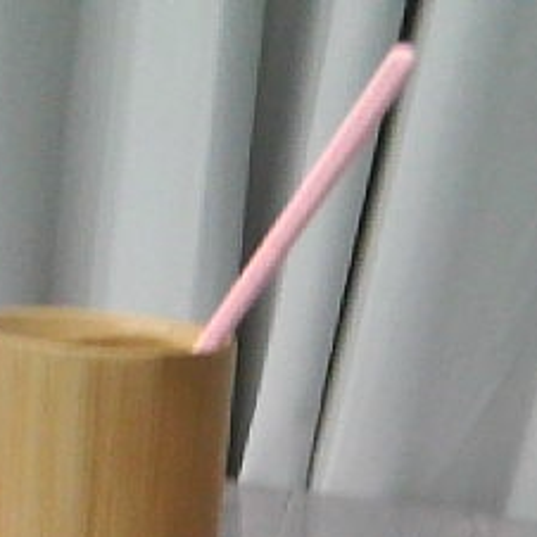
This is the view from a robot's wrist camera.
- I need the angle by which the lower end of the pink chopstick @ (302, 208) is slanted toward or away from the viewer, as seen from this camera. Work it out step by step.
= Ends: lower (201, 354); upper (412, 47)
Axis, upper to lower (right, down, forward): (-0.57, 0.81, 0.12)
Result: Away from the viewer by 4°.
